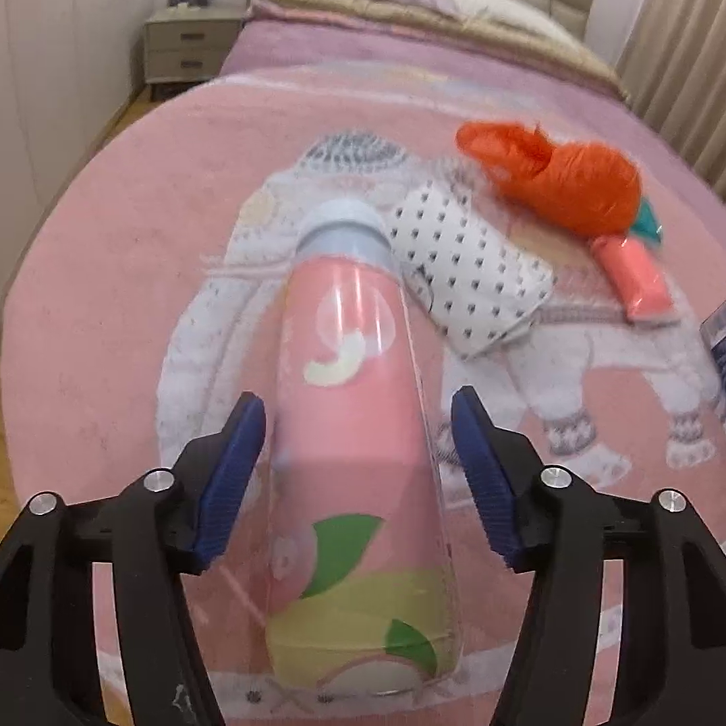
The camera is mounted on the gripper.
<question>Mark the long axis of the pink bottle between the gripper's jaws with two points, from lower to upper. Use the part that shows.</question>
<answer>(357, 698) and (351, 220)</answer>
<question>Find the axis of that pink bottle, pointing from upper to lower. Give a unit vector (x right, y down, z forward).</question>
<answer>x=0.02, y=0.81, z=-0.58</answer>
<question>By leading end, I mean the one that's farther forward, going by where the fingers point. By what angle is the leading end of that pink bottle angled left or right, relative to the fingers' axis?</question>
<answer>left by 1 degree</answer>
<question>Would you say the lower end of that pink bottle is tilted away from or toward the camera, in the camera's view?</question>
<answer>toward</answer>
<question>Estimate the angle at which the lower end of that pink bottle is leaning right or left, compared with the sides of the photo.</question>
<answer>right by 1 degree</answer>
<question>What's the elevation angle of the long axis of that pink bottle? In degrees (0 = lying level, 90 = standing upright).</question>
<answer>6 degrees</answer>
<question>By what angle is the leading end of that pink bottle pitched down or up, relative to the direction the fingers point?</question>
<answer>up by 30 degrees</answer>
